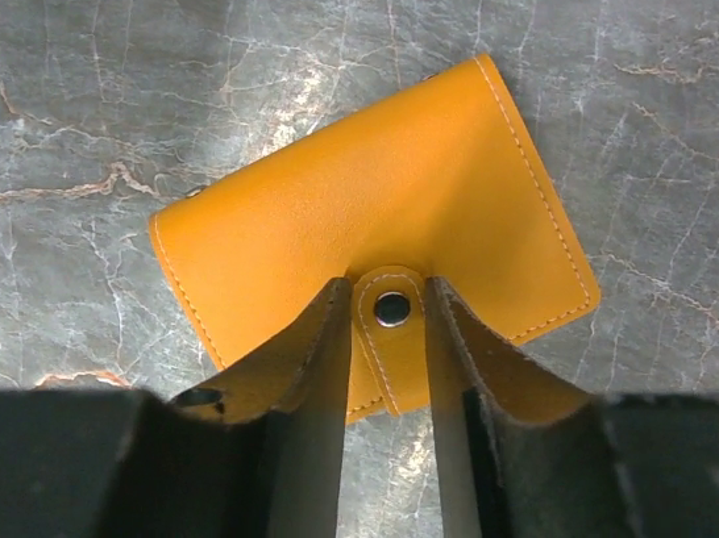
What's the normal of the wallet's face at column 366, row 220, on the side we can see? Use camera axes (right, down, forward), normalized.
(-0.11, 0.20, -0.97)
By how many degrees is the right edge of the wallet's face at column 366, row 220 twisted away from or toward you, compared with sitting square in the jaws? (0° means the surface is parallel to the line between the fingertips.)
3 degrees toward me.
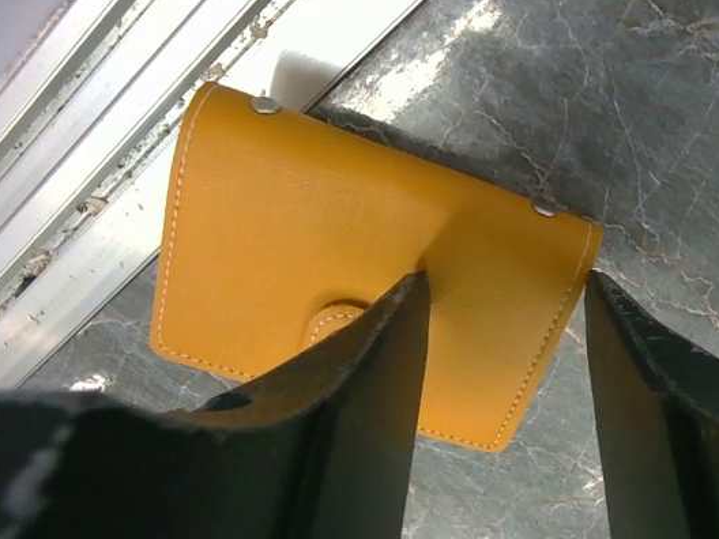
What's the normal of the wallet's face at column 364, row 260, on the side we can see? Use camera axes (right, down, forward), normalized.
(-0.25, 0.45, -0.86)
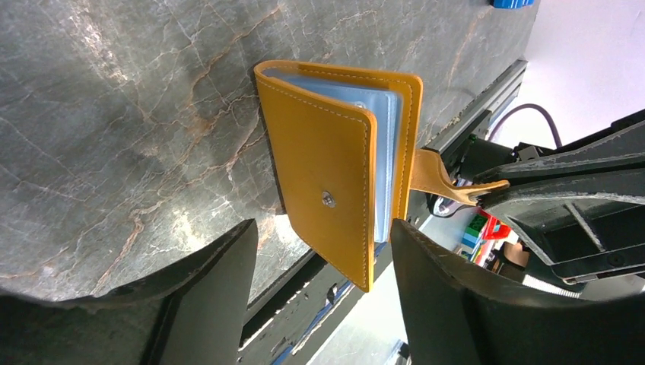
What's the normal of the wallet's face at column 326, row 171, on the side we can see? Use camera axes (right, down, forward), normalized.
(-0.76, 0.47, -0.44)
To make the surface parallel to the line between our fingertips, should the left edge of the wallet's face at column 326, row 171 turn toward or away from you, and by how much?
Turn it 49 degrees toward me.
